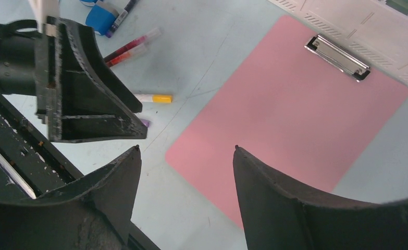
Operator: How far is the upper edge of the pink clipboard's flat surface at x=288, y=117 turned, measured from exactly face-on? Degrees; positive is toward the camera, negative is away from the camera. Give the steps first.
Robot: Normal (right, down, forward): x=-0.07, y=-0.17, z=-0.98
Result: -12
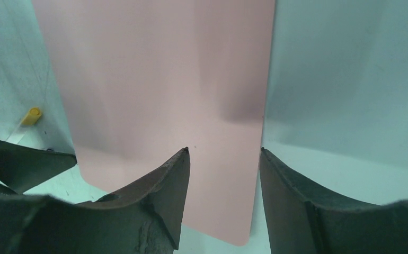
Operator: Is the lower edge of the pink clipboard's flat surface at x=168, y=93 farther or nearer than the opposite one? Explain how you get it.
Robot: Normal (right, down, forward): x=-0.48, y=0.39, z=-0.78
Result: Farther
